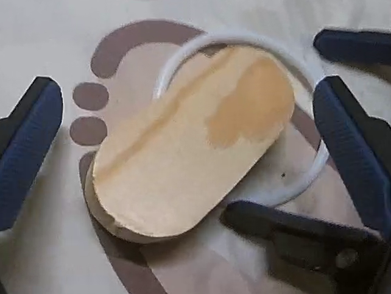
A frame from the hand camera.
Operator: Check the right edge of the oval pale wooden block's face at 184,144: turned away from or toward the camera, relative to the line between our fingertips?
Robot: Away
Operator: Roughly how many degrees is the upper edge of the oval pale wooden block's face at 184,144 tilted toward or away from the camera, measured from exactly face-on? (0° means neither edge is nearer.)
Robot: Away by 18 degrees
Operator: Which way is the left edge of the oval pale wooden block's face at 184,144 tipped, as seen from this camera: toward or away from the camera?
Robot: Toward
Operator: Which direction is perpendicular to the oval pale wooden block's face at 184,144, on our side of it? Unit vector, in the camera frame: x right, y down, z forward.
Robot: x=0.31, y=-0.30, z=-0.90
